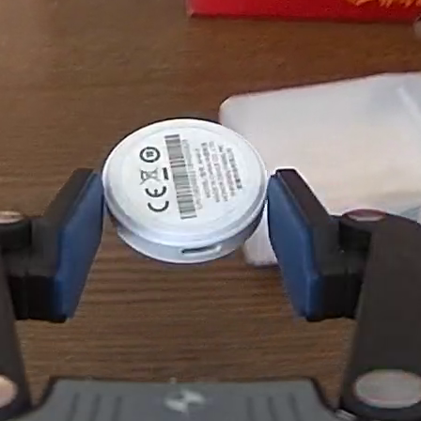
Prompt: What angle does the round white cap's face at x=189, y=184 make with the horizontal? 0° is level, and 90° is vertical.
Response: 3 degrees

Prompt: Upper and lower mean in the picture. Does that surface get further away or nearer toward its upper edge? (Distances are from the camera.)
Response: Further away

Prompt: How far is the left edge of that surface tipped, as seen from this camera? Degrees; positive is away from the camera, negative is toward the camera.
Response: 3

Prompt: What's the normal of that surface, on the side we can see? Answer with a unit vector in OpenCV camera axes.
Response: x=-0.02, y=-0.67, z=-0.74

